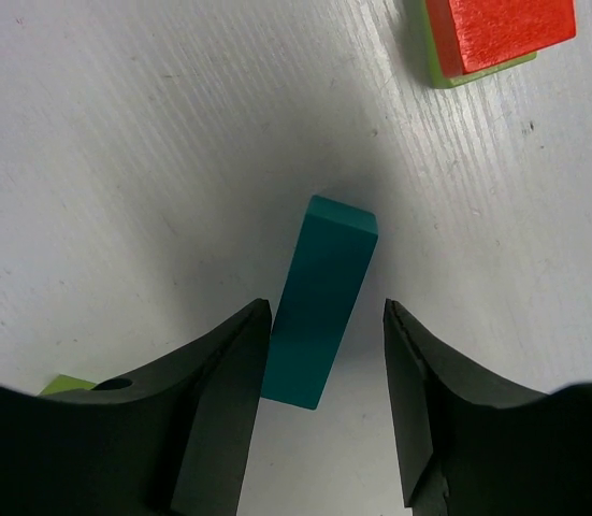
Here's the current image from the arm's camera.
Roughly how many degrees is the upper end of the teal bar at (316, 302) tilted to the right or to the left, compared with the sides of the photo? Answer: 17 degrees right
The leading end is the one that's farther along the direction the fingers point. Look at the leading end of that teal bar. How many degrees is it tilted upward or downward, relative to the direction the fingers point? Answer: 61 degrees up
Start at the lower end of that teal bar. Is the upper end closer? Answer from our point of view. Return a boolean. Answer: true
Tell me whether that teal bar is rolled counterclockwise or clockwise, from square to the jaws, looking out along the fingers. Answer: CW
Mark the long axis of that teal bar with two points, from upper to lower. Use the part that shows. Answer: (346, 205) and (285, 403)
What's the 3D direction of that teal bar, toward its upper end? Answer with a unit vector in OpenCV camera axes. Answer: [0.24, -0.89, -0.38]
